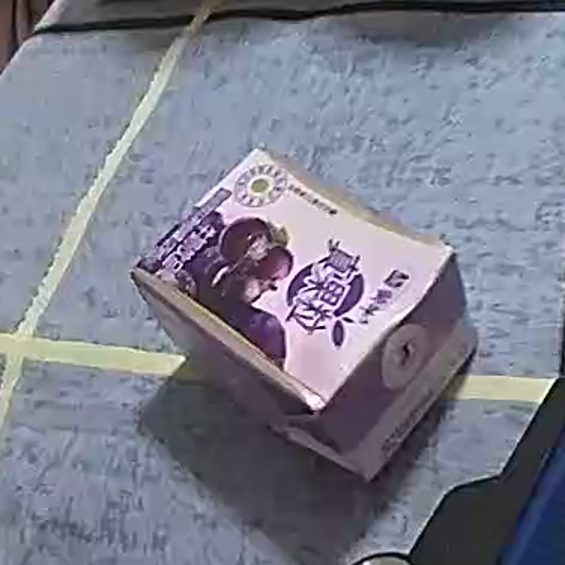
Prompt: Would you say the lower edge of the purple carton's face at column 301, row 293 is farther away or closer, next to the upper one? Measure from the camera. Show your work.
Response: Normal (right, down, forward): [-0.27, -0.64, -0.72]
Result: closer

